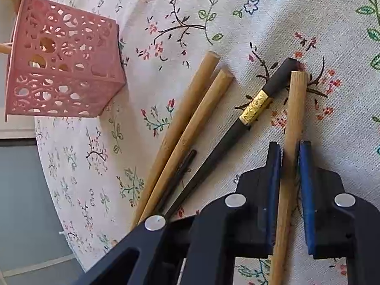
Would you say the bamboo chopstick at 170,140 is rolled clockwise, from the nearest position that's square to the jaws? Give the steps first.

Ends: upper 216,54; lower 132,229
Axis, lower to upper (right, down, forward): (0.41, -0.73, -0.54)
Fingers: (0.35, -0.45, 0.82)
Result: yes

